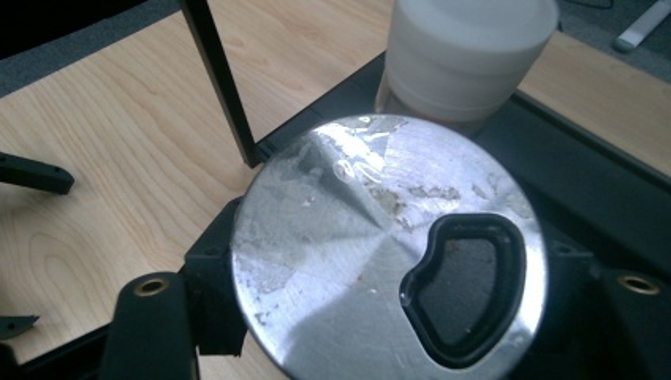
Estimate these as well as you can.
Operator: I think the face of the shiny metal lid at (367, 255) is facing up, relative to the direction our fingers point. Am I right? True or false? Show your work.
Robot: Normal (right, down, forward): (0.00, -0.36, -0.93)
Fingers: (-0.01, -0.31, 0.95)
Result: True
